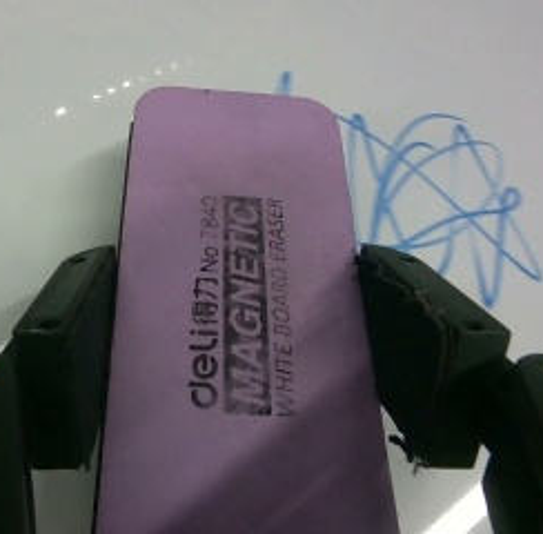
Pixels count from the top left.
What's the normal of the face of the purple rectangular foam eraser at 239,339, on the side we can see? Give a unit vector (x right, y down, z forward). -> x=0.23, y=-0.43, z=-0.87
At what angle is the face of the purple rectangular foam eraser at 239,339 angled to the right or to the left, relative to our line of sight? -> to the right by 11°
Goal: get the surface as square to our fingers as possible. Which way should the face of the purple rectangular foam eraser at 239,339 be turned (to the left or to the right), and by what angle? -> turn it to the left by 7°
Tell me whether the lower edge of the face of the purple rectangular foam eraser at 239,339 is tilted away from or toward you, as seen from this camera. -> toward me
